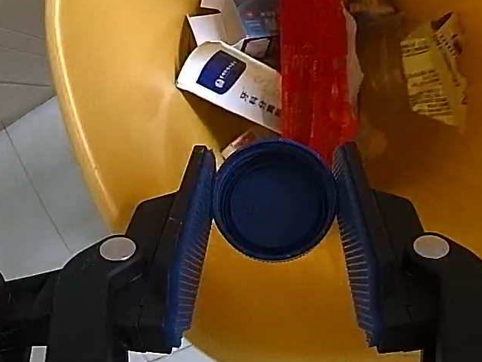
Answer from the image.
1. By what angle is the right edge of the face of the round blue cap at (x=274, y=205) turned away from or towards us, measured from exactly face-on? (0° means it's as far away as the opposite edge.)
towards us by 1 degree
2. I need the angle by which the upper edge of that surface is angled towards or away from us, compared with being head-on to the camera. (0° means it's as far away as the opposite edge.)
away from us by 2 degrees
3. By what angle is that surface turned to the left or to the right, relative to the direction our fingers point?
to the left by 2 degrees
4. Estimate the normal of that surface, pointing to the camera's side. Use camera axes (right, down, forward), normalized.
(-0.08, -0.10, -0.99)
